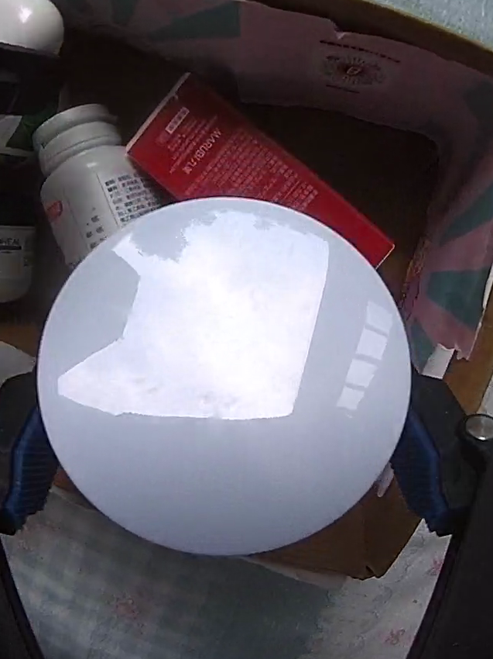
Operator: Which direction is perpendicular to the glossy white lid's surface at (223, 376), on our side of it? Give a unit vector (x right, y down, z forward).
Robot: x=0.02, y=-0.19, z=-0.98
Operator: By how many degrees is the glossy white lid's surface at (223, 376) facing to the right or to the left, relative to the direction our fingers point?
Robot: 3° left
